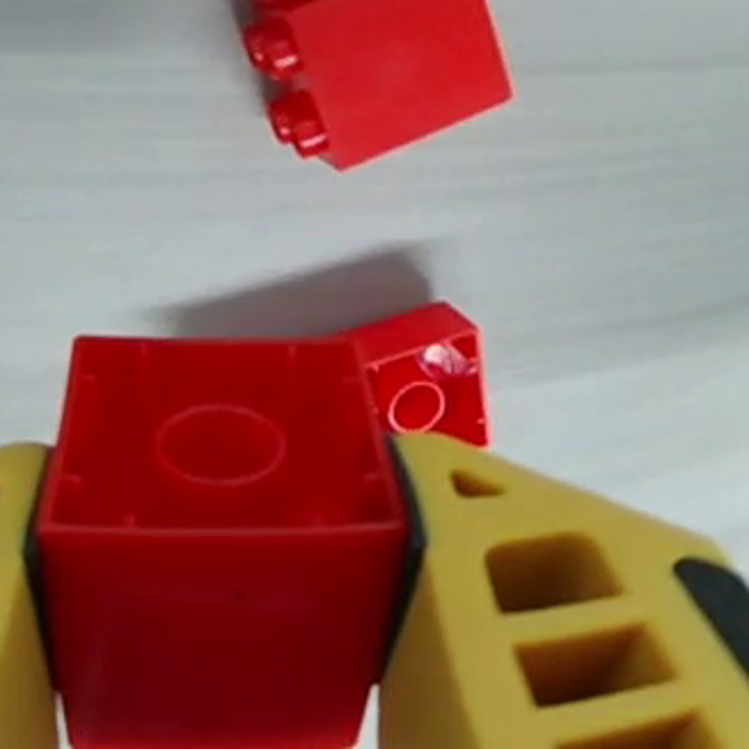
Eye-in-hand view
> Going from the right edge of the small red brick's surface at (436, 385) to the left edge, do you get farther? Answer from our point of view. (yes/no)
No
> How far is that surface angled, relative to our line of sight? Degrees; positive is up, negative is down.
-27
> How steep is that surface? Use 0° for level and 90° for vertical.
2°
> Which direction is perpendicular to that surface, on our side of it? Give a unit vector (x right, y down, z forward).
x=0.36, y=0.41, z=-0.84
